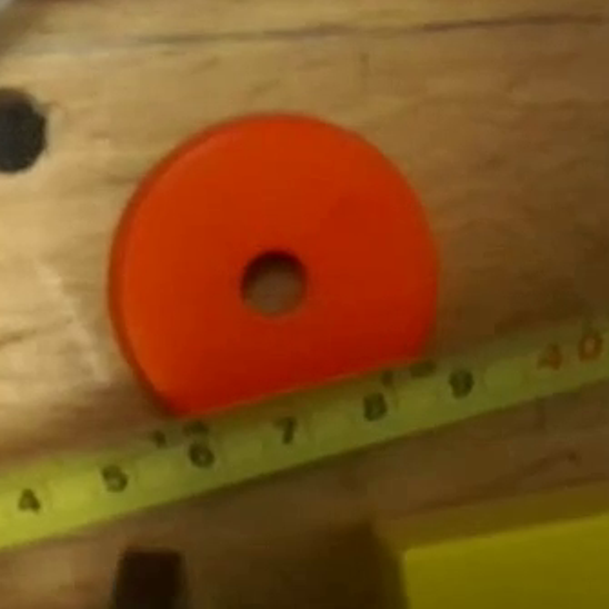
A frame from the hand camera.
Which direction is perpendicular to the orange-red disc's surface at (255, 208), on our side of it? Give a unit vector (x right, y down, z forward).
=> x=0.11, y=0.11, z=-0.99
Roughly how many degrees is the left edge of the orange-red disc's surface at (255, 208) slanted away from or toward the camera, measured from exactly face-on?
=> toward by 4°
